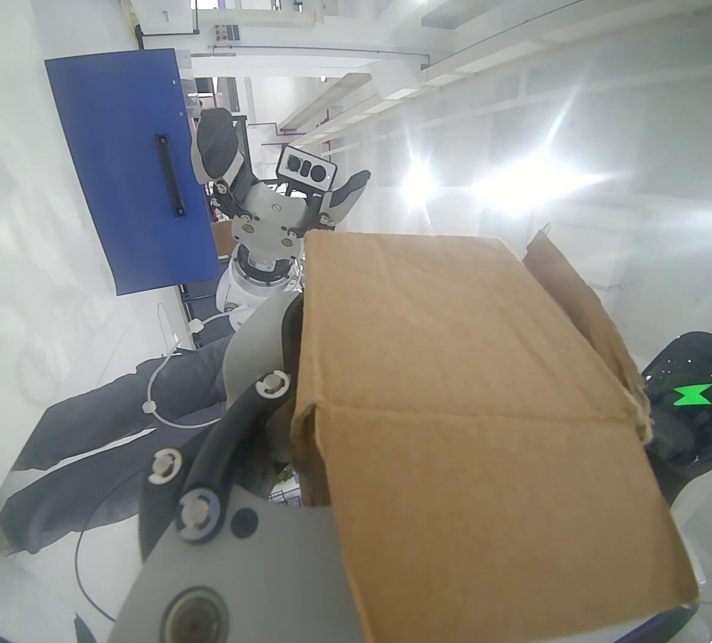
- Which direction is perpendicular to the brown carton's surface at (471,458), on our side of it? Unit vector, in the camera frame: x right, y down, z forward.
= (0.10, -0.68, -0.73)
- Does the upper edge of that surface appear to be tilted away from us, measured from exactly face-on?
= Yes.
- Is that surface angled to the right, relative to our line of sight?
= Yes.
